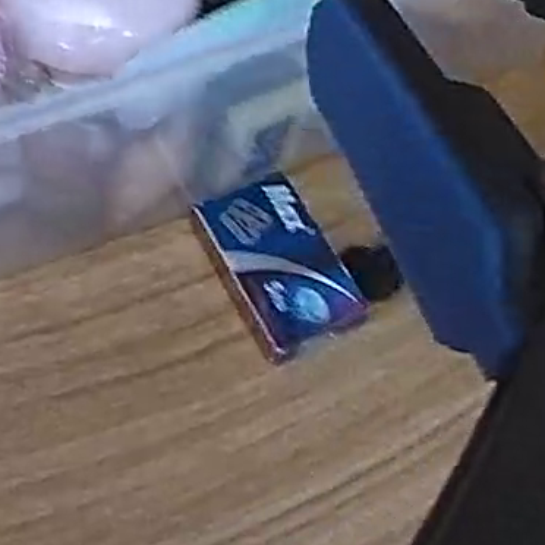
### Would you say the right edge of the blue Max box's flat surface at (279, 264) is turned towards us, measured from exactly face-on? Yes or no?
no

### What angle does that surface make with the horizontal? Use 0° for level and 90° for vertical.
2 degrees

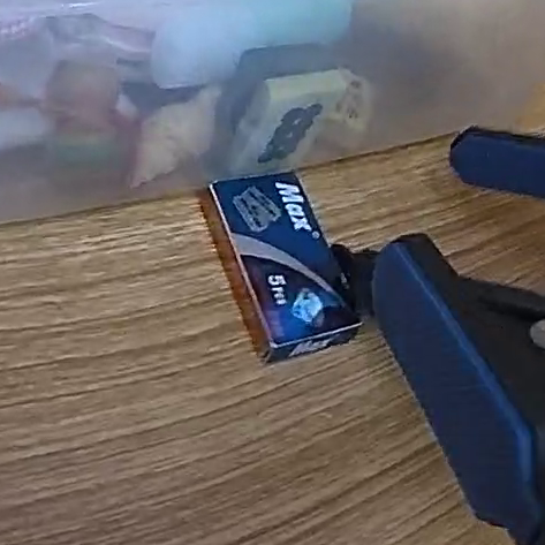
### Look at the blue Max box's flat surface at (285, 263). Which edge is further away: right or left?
the right edge

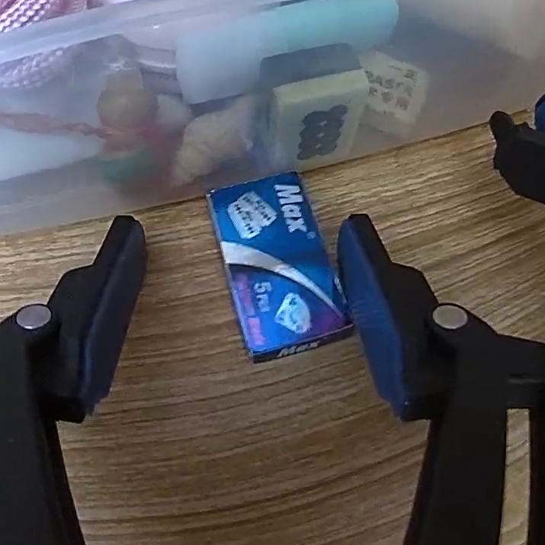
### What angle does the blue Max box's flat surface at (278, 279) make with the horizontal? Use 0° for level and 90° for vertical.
2 degrees

